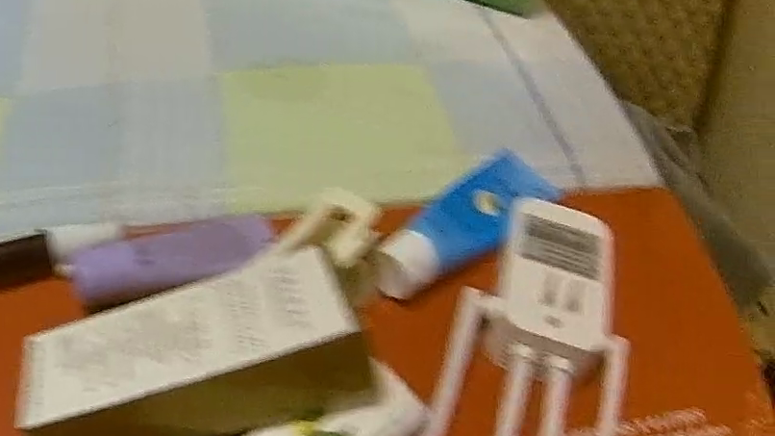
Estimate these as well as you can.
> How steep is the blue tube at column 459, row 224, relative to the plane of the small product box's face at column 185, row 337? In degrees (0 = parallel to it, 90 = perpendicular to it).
10°
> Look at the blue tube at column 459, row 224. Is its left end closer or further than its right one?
closer
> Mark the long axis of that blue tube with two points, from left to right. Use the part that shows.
column 381, row 290 and column 533, row 155
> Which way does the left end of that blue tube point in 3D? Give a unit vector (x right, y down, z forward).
[-0.57, 0.41, -0.72]
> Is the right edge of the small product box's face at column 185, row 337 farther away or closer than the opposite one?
closer
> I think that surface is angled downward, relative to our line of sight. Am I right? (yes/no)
no
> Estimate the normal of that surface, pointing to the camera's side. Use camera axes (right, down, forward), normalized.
[-0.14, -0.79, -0.59]
